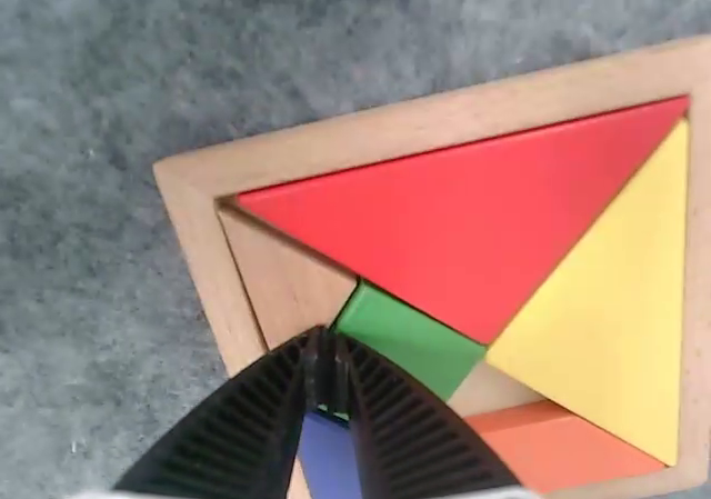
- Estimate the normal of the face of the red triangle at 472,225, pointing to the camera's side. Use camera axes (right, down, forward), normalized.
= x=0.04, y=0.34, z=-0.94
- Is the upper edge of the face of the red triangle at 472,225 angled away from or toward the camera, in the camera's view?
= Toward the camera
